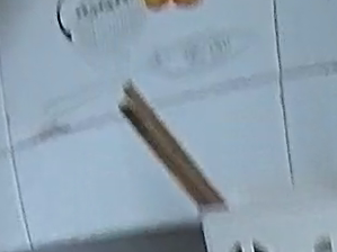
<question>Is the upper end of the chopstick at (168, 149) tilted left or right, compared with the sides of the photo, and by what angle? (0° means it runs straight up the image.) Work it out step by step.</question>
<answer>Ends: upper (119, 89); lower (217, 210)
Result: Left by 39°</answer>
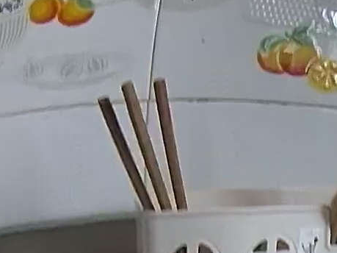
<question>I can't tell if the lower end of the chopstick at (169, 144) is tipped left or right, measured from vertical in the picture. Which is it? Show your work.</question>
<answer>Ends: lower (183, 210); upper (159, 78)
Result: Right</answer>
